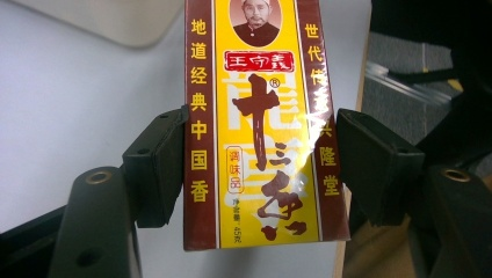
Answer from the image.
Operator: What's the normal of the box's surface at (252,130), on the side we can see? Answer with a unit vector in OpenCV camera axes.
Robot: [0.11, -0.23, -0.97]
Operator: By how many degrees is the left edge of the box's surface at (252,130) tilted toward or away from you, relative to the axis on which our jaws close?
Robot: toward me by 6°
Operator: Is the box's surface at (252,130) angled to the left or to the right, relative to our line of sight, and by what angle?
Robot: to the right by 8°
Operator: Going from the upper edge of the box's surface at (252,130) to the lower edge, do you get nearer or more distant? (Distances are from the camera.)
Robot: nearer
